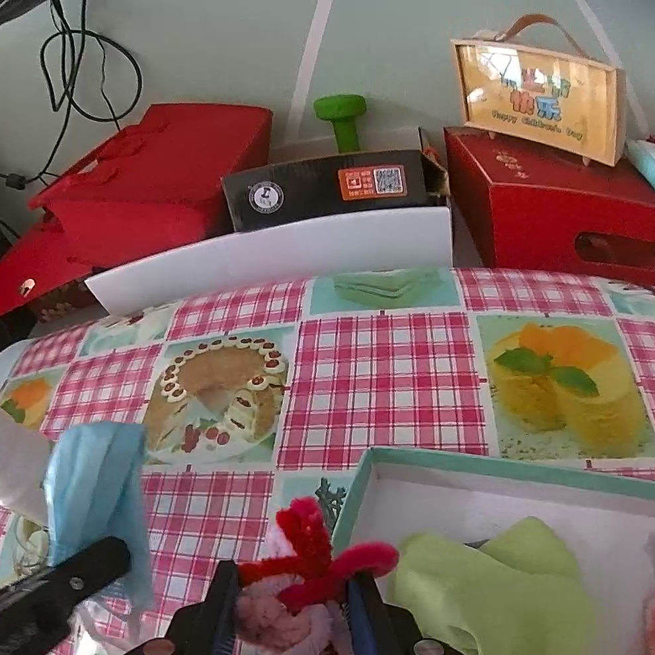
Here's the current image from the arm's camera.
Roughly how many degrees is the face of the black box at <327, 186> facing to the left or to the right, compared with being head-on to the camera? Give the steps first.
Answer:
Normal (right, down, forward): (-0.03, 0.39, -0.92)
Result: 1 deg to the left.
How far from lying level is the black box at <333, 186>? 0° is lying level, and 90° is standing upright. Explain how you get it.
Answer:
Ends: left <227, 209>; right <441, 176>
Axis, right to left (right, down, forward): (-0.98, 0.15, 0.09)
Up: (-0.20, -0.73, -0.65)
Result: 2 deg.
